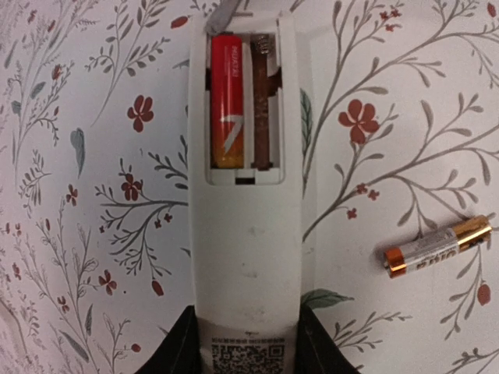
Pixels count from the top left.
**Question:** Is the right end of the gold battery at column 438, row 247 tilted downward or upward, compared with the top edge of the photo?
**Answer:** upward

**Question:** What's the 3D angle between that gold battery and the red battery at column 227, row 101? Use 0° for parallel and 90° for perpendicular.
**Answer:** 71°

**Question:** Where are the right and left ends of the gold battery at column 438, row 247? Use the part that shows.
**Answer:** column 490, row 223 and column 385, row 267

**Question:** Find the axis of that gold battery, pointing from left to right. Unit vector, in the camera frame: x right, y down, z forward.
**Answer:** [0.91, -0.32, -0.27]

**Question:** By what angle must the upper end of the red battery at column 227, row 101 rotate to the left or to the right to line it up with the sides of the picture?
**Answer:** 0°

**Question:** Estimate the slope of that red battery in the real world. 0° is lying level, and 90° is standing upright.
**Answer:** 1°

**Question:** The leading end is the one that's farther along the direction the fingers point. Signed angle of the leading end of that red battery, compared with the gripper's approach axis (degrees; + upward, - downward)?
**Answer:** 67

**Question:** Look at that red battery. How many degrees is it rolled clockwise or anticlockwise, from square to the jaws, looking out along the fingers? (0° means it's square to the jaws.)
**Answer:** 0°

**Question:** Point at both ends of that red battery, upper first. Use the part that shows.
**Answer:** column 227, row 35 and column 227, row 168

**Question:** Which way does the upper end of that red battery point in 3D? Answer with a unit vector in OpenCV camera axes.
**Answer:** [-0.01, -1.00, -0.06]

